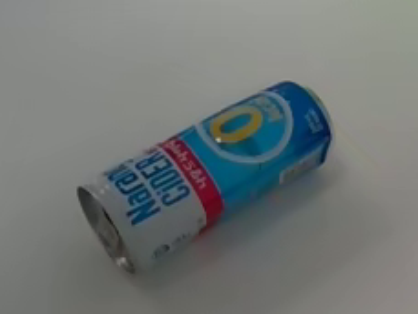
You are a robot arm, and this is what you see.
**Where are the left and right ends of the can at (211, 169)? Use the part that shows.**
(96, 236) and (323, 105)

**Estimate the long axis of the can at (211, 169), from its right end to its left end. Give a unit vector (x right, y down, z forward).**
[-0.80, 0.46, -0.38]

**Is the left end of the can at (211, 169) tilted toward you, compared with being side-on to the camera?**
yes

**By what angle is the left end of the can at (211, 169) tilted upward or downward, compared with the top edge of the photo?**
30 degrees downward

